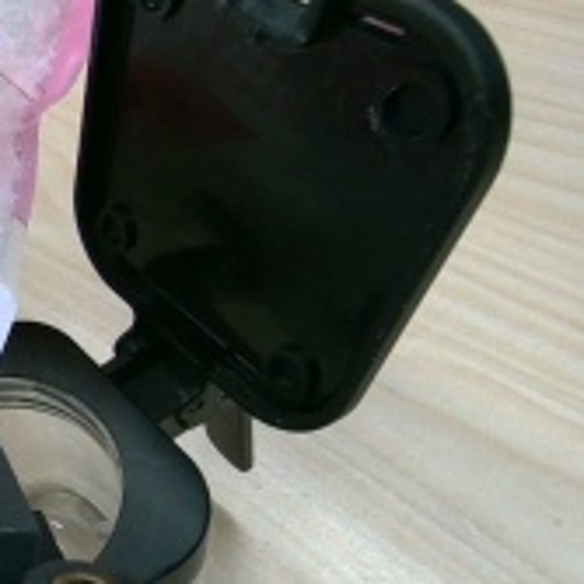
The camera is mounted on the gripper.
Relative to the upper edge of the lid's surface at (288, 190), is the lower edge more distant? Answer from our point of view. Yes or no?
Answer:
yes
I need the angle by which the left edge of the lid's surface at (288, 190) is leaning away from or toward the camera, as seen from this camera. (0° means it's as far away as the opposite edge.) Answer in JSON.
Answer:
{"direction": "away", "degrees": 46}
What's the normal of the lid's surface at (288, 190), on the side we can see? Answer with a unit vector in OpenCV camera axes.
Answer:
x=-0.70, y=0.34, z=-0.63
